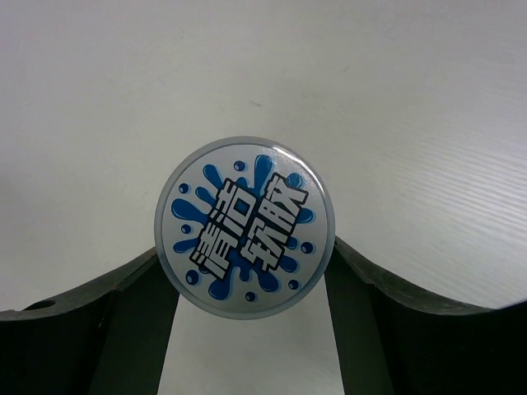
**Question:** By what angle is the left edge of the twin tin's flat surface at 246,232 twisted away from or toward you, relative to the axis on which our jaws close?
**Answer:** away from me by 3 deg

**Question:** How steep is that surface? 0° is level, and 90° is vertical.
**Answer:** 18 deg

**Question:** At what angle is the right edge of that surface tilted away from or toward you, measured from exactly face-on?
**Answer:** toward me by 6 deg

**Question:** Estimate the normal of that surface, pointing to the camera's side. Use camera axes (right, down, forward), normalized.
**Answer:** x=-0.06, y=-0.03, z=-1.00

